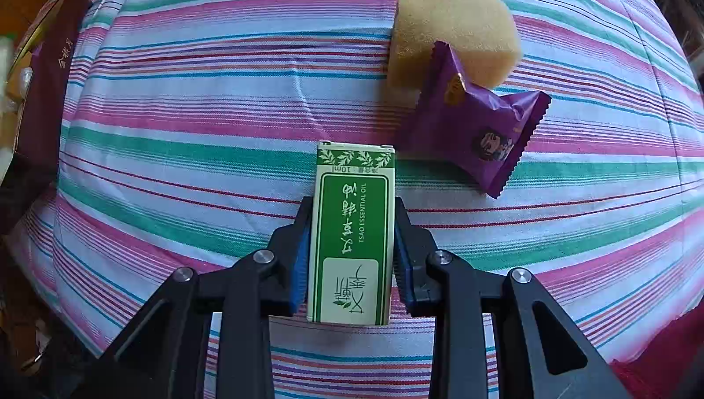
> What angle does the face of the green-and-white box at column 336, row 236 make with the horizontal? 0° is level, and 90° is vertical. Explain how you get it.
Normal (right, down, forward): [0.01, -0.16, -0.99]
Up: [-0.02, -0.10, -0.99]
Result: 4°
